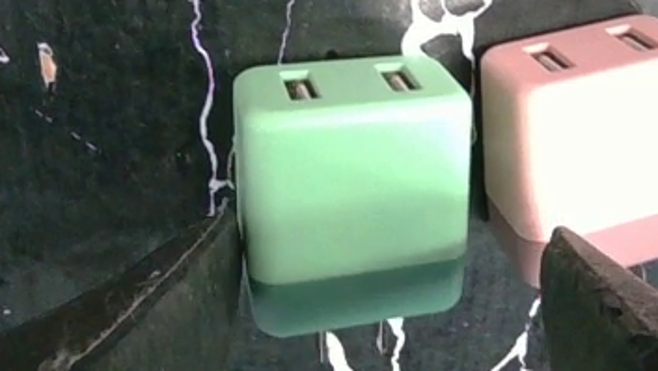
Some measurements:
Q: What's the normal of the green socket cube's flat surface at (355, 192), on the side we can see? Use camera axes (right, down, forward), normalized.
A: (0.20, 0.37, -0.91)
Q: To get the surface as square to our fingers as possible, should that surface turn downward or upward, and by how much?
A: turn it 31 degrees down
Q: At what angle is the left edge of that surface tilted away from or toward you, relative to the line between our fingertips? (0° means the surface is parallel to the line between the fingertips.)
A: 16 degrees toward
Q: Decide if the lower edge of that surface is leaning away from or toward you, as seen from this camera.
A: away
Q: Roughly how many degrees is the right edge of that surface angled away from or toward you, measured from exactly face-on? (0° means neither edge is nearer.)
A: 14 degrees away
